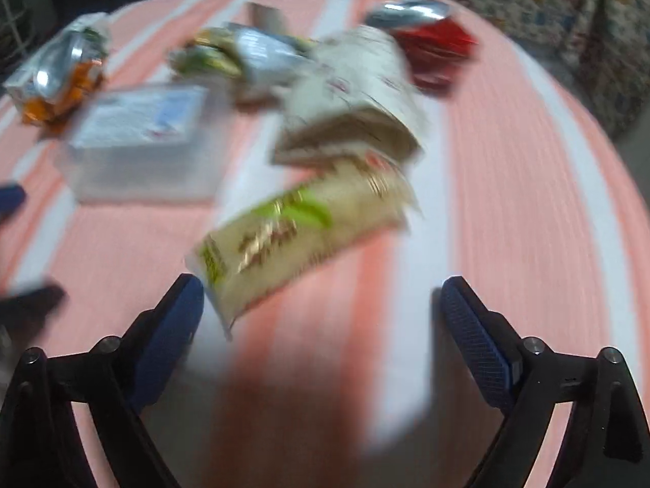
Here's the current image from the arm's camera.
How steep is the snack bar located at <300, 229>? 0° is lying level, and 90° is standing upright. 2 degrees
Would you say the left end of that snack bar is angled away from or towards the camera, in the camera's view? Towards
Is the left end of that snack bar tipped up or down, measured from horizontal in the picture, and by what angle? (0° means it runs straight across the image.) Down by 30 degrees
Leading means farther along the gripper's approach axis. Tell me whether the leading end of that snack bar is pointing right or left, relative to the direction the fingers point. Right
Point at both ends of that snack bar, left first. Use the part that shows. <199, 286> and <401, 169>
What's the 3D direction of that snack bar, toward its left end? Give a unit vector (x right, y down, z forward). x=-0.83, y=0.51, z=-0.21
